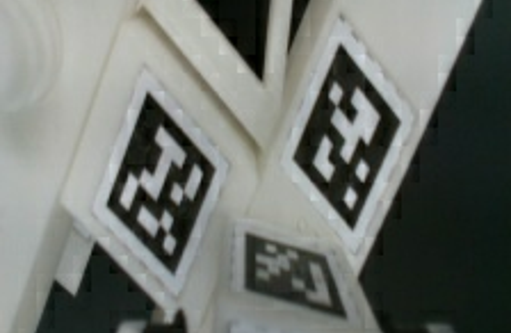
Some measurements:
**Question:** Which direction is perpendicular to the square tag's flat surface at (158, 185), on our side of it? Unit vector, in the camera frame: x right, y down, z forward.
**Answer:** [0.05, 0.26, -0.96]

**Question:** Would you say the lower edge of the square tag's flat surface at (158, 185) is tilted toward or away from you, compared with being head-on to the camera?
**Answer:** away

